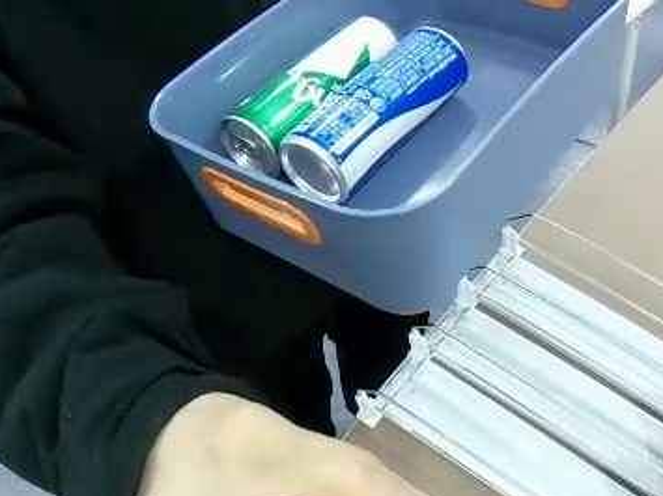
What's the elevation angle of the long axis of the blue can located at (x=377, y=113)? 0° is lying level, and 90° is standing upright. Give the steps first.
Ends: right (x=458, y=43); left (x=299, y=187)
Axis, left to right (right, down, forward): x=0.63, y=-0.69, z=0.35
Up: x=-0.20, y=-0.61, z=-0.77
Result: 1 deg
